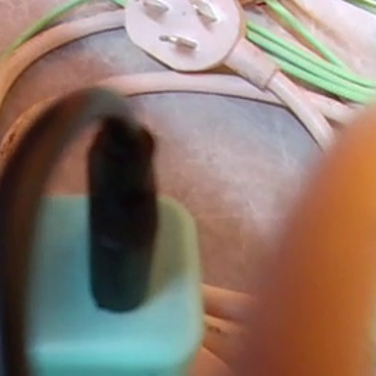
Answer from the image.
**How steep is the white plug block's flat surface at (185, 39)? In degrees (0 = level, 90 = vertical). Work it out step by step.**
Normal (right, down, forward): (-0.29, 0.25, -0.92)
Up: (0.14, -0.53, -0.84)
Result: 53°.

